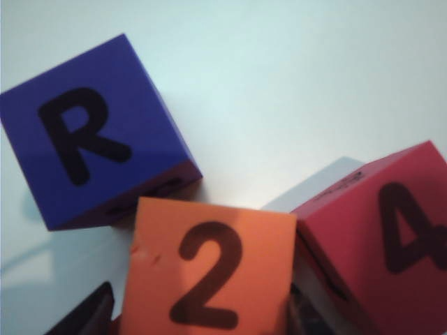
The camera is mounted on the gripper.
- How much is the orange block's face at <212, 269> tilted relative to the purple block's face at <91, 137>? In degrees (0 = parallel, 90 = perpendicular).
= 3 degrees
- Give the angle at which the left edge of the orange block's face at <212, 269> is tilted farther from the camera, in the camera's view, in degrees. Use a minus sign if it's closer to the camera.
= 0
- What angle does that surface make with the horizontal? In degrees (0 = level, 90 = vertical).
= 3 degrees
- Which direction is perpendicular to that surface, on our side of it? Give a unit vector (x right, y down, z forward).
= [0.03, -0.16, -0.99]
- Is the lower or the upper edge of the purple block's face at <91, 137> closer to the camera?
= lower
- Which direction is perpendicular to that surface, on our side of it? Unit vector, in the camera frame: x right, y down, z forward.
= [-0.03, -0.13, -0.99]
